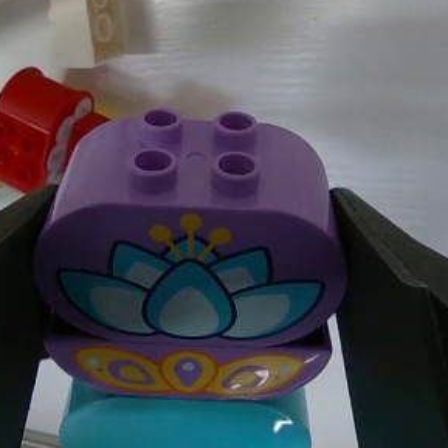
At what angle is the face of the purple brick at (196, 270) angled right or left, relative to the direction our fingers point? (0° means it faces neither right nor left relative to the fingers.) 0 deg.
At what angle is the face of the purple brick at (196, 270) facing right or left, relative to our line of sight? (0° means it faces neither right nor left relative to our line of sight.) Left by 3 deg.
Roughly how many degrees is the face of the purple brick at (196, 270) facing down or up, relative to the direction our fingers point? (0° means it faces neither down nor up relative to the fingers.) Up by 20 deg.
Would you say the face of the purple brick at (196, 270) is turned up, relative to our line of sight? No.
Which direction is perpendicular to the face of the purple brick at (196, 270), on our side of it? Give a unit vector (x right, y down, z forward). x=0.00, y=0.63, z=-0.78
